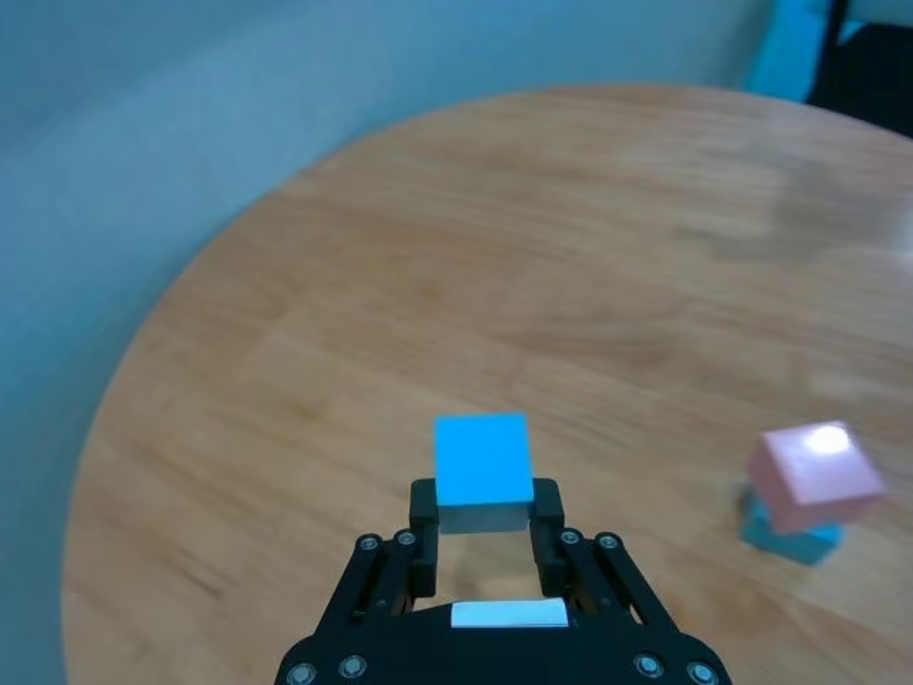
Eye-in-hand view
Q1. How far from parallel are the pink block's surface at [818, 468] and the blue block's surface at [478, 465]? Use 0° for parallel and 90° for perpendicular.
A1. 8 degrees

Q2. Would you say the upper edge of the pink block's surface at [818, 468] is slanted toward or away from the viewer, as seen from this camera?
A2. away

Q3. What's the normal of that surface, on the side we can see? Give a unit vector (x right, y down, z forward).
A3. x=-0.16, y=-0.61, z=-0.77

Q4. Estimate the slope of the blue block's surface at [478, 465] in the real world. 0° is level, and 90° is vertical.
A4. 7 degrees

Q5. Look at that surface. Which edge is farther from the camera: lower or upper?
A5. upper

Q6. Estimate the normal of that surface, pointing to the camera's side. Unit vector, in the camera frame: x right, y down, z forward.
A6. x=-0.06, y=-0.68, z=-0.73

